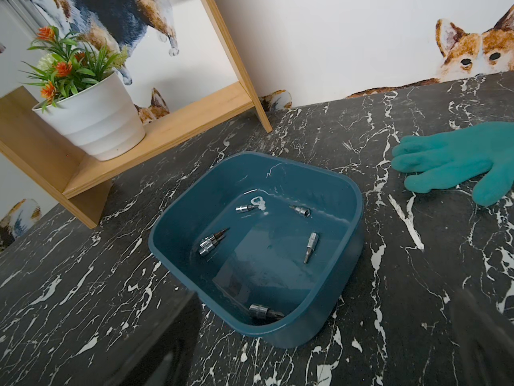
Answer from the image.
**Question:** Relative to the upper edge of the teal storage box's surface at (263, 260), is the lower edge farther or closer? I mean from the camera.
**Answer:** Closer.

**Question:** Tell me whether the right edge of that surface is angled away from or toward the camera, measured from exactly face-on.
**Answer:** Toward.

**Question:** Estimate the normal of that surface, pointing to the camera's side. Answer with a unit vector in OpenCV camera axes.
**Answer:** [-0.42, -0.68, -0.60]

